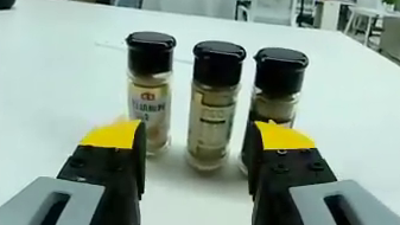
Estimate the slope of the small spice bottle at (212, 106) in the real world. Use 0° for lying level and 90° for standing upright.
89°
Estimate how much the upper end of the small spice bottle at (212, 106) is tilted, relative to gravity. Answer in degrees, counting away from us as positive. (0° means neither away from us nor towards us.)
1
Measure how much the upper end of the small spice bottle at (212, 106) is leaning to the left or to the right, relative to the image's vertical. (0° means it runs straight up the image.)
Right by 8°
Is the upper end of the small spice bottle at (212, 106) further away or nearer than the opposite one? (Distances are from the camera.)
Nearer
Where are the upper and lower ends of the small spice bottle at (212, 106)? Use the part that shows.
(221, 41) and (202, 171)
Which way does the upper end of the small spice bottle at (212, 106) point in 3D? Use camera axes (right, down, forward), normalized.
x=0.10, y=-0.86, z=-0.49
